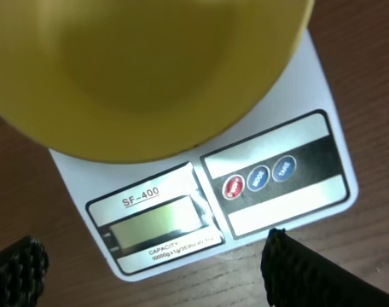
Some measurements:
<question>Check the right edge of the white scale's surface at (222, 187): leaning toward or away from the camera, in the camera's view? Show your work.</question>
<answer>Normal (right, down, forward): x=0.07, y=0.25, z=-0.97
Result: Away from the camera.</answer>
